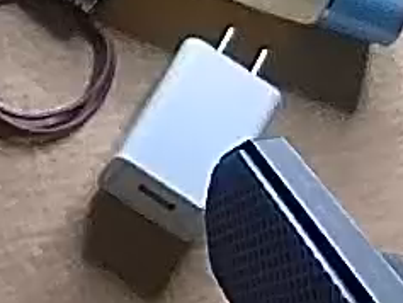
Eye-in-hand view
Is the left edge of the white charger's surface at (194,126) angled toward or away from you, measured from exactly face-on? toward
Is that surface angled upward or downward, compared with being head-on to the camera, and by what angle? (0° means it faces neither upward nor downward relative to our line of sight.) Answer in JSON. {"direction": "up", "degrees": 26}
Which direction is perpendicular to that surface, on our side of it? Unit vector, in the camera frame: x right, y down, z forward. (0.34, -0.40, -0.85)
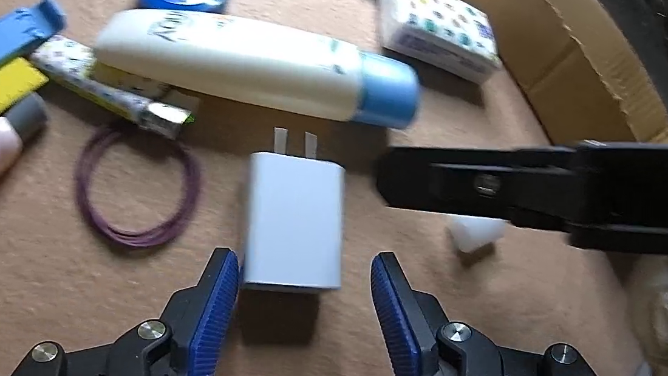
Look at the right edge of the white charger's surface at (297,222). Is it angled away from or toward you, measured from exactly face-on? away
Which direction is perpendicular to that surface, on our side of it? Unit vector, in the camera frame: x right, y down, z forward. (0.36, -0.38, -0.86)
